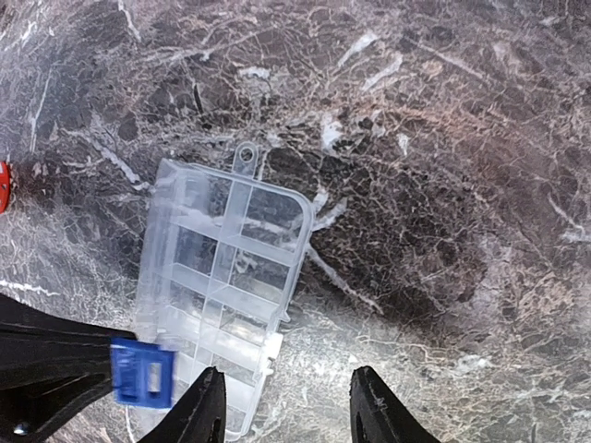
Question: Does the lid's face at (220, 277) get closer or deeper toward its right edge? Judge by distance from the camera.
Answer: closer

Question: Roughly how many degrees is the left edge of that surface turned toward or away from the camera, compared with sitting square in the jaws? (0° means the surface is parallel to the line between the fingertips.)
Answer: 16° away

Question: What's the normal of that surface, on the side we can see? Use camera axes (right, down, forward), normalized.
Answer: (-0.26, 0.06, -0.96)

